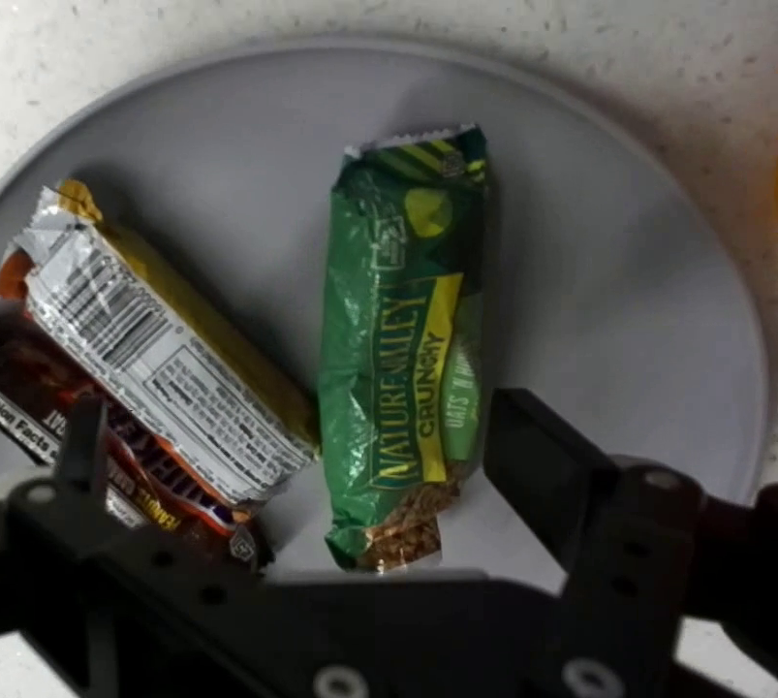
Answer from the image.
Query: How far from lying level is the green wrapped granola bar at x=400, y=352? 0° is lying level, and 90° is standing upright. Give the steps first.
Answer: Ends: upper x=415, y=126; lower x=385, y=577
Axis, lower to upper (right, down, forward): [0.06, -0.96, -0.29]
Up: [0.10, 0.42, -0.90]
Result: 8°
